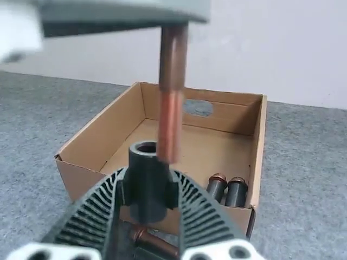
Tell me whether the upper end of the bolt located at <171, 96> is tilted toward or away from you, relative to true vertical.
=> Away
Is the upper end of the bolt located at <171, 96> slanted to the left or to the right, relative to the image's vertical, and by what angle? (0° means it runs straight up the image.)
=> 3 degrees right
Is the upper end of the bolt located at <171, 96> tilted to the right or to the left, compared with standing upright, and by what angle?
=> 7 degrees right
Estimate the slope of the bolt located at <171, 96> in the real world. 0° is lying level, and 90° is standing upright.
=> 70 degrees
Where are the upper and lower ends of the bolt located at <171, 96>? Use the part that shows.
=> <175, 23> and <167, 163>
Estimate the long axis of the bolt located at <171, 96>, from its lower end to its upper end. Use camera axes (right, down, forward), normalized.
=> x=0.06, y=-0.96, z=-0.26
